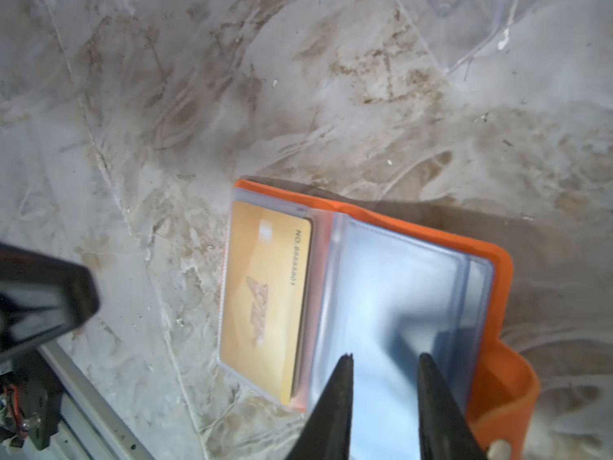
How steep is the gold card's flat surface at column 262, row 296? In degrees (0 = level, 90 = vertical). 4 degrees.
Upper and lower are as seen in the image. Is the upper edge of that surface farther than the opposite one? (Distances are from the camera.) No.
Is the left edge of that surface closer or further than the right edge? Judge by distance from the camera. Further.
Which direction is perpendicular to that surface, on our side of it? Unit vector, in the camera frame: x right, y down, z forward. (-0.67, 0.09, -0.74)
